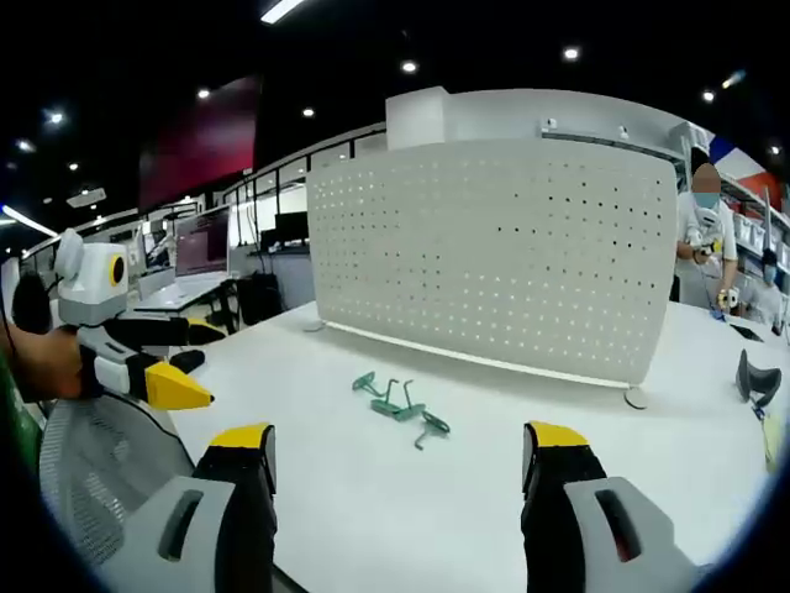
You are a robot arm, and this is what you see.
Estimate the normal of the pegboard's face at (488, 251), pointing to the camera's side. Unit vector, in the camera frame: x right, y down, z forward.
(-0.53, 0.27, -0.80)
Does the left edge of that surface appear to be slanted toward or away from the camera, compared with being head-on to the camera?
Away from the camera.
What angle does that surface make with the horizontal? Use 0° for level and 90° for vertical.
90°.
